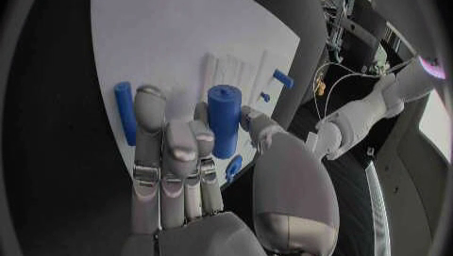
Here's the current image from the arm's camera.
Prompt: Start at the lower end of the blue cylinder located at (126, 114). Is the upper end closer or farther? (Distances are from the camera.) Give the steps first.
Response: Ends: upper (121, 82); lower (133, 145)
Axis, lower to upper (right, down, forward): [0.27, -0.76, -0.59]
Result: closer

